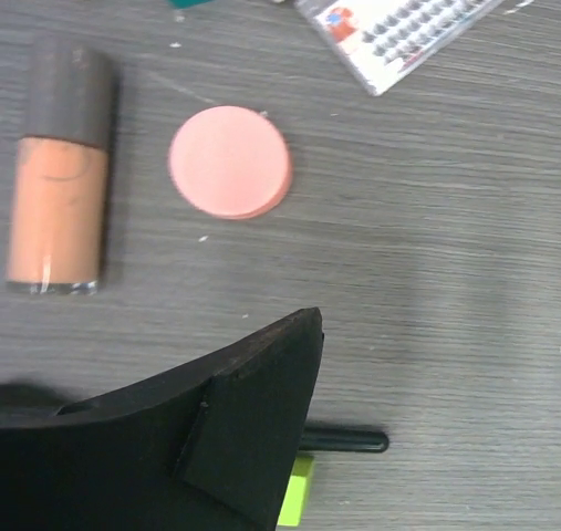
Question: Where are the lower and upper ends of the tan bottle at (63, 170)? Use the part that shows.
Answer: (50, 293) and (75, 42)

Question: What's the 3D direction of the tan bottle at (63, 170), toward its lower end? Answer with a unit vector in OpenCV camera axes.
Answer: (-0.08, 1.00, -0.02)

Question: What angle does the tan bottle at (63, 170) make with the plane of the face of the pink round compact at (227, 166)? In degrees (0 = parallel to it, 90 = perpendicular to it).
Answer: 2 degrees

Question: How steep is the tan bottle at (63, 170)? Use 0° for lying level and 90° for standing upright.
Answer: 0 degrees

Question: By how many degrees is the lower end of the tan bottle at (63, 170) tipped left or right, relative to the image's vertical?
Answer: left by 6 degrees

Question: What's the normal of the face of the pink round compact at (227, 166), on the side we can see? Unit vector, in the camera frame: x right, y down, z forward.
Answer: (-0.22, 0.00, -0.98)

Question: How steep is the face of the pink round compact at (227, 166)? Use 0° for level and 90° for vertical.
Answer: 2 degrees

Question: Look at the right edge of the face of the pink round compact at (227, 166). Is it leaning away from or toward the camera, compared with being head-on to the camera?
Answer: toward

